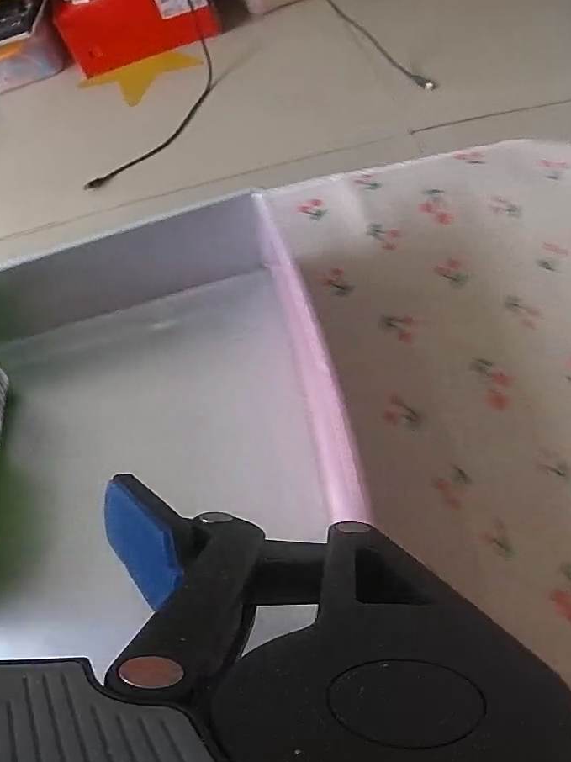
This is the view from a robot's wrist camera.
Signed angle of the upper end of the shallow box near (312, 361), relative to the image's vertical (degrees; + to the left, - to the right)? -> 16
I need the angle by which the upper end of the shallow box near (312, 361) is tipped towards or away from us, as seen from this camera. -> 24 degrees away from us
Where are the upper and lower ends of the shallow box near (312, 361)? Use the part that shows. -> (257, 199) and (351, 528)
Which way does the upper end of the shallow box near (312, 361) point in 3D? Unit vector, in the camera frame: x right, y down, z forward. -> (-0.25, -0.89, 0.37)
